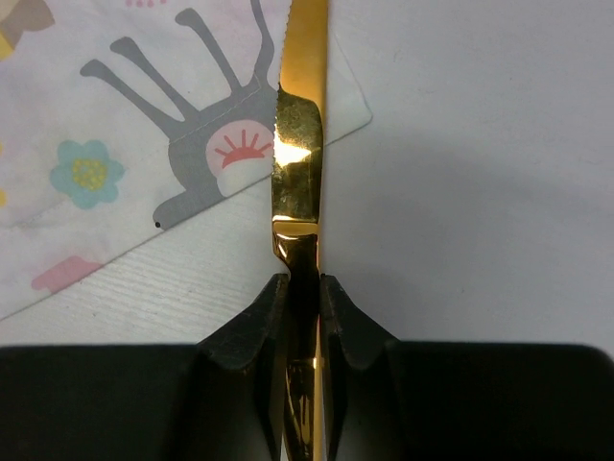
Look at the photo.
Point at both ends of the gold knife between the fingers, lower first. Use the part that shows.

<304, 460> and <299, 0>

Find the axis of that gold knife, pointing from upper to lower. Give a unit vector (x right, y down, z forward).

(0.01, 1.00, 0.06)

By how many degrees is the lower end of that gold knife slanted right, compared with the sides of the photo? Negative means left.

1

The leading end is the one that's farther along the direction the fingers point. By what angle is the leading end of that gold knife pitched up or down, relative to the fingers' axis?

44° up

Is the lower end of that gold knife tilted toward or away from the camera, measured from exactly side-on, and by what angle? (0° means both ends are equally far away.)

5° away

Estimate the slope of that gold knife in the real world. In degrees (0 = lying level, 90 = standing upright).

5°

